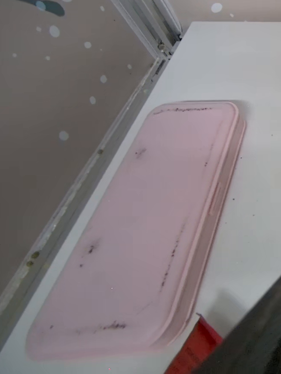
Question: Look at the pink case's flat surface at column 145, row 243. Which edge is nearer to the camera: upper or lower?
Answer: lower

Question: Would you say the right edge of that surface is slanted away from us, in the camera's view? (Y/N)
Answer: N

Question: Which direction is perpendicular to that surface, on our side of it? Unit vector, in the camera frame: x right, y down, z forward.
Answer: x=-0.49, y=-0.47, z=-0.73

